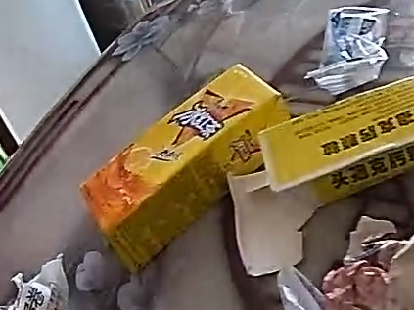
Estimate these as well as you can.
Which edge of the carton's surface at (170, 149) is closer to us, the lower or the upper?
The lower edge.
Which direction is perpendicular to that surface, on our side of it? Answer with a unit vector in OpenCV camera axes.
x=-0.42, y=-0.70, z=-0.58
